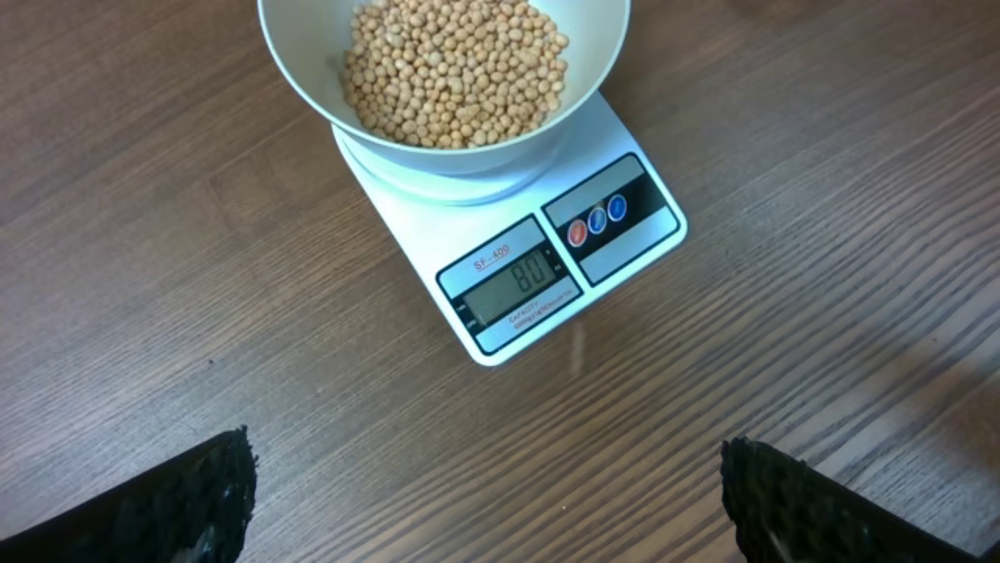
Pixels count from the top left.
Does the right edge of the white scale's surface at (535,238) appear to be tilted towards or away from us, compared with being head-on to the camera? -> Away.
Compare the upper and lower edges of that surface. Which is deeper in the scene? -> Upper.
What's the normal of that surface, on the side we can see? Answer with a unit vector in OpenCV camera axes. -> x=0.10, y=-0.09, z=-0.99
